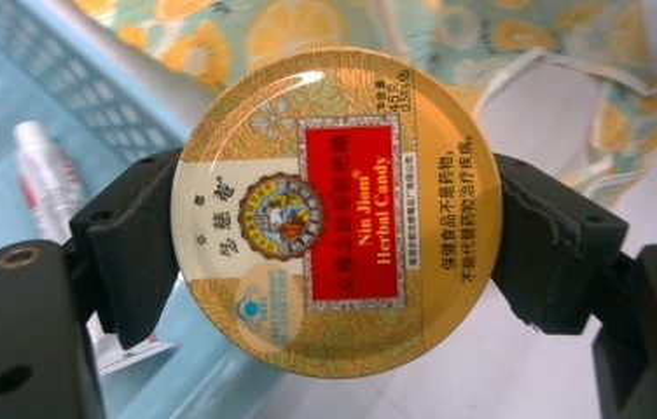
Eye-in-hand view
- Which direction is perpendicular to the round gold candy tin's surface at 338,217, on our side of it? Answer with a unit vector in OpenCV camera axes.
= x=0.06, y=0.01, z=-1.00
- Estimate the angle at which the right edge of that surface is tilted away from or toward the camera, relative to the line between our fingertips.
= 0 deg
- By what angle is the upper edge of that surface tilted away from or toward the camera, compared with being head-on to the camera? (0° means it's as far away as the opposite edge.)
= 2 deg toward the camera
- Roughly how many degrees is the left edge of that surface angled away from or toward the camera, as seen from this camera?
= 5 deg toward the camera
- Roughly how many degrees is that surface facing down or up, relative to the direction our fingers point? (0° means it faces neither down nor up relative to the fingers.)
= 17 deg up
